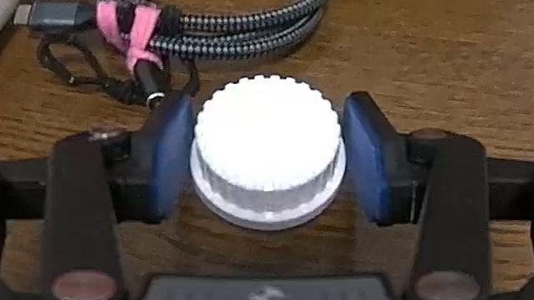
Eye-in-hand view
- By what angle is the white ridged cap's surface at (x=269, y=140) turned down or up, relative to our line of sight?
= Up by 40 degrees.
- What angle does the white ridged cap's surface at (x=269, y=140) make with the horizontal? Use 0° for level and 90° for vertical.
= 3 degrees.
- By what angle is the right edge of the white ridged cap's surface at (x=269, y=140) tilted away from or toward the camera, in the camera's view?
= Toward the camera by 2 degrees.
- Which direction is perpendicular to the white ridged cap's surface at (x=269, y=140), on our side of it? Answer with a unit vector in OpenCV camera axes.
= x=-0.03, y=-0.63, z=-0.78
